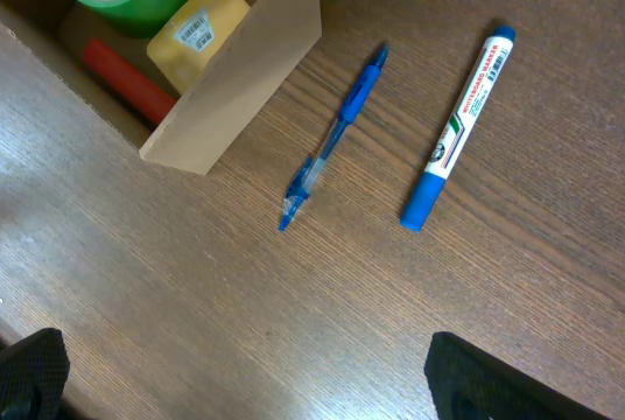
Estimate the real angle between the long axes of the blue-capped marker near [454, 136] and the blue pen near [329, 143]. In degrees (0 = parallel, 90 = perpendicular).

8°.

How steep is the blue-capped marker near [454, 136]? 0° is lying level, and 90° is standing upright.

1°.

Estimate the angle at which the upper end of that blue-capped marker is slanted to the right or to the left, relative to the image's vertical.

Right by 27°.

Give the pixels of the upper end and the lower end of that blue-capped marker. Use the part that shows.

[509, 26] and [408, 228]

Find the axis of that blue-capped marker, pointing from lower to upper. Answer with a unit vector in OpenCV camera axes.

[0.42, -0.91, -0.05]

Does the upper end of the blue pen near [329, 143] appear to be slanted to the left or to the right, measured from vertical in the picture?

Right.

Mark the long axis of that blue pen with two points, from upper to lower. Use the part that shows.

[389, 48] and [276, 228]

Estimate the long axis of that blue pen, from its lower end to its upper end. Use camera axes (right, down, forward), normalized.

[0.53, -0.84, -0.09]

